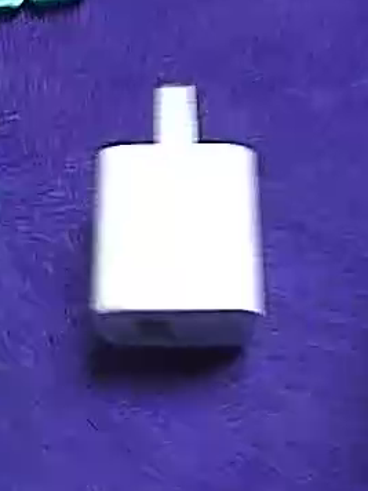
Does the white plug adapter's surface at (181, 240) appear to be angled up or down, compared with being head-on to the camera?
Up

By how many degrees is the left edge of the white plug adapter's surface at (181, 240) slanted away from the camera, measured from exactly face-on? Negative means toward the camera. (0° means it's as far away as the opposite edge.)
-3

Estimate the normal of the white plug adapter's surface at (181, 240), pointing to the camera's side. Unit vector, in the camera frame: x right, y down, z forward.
[0.05, -0.32, -0.95]

